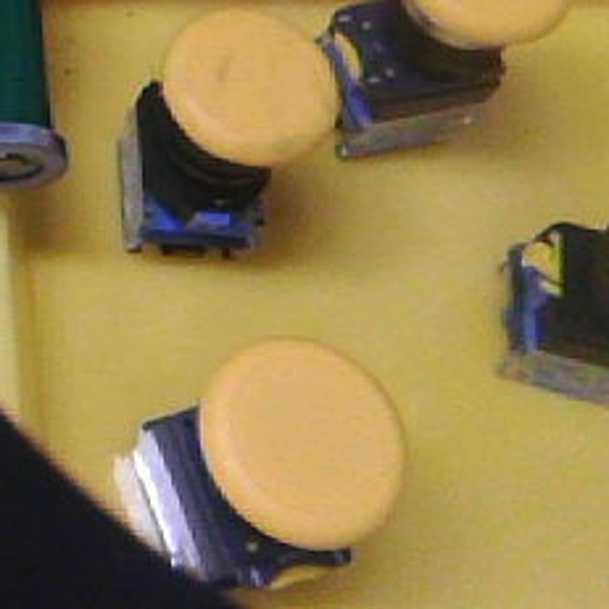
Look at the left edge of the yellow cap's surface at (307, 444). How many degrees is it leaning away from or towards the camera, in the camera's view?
Towards by 18°
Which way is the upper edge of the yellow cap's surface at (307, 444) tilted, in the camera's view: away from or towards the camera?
Away
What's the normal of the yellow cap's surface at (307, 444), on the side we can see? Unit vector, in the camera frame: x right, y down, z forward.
(0.30, -0.33, -0.89)
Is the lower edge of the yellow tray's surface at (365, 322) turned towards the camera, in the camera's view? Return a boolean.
True
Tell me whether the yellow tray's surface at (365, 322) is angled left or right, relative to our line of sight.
Right
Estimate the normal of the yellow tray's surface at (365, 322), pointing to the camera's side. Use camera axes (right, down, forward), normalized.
(0.31, -0.31, -0.90)
